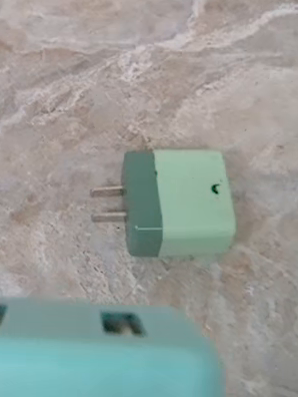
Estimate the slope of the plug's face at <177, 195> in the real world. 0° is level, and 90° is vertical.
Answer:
2°
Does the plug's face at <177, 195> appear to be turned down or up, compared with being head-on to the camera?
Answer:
Up
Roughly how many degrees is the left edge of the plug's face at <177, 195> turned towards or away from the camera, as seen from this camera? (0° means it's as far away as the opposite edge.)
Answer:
10° towards
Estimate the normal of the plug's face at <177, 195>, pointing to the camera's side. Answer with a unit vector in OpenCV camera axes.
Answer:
[0.11, -0.48, -0.87]
